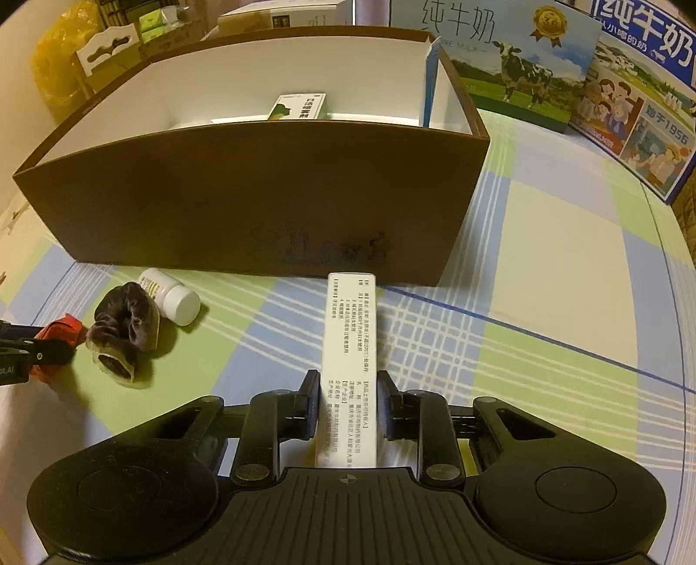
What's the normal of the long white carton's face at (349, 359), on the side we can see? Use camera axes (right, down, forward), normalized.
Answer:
[0.00, -0.58, -0.81]
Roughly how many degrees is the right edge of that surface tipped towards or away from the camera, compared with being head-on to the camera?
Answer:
0°
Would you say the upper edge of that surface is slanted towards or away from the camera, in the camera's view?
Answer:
away
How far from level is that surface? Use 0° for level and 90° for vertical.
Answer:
2°
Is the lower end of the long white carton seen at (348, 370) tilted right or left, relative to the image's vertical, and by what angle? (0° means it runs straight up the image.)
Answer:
1° left
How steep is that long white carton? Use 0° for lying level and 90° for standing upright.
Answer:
1°
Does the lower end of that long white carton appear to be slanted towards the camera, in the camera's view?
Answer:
yes
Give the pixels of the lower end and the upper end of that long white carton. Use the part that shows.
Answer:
(346, 468) and (350, 273)
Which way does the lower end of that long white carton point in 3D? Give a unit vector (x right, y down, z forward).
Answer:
[-0.02, 0.82, -0.58]
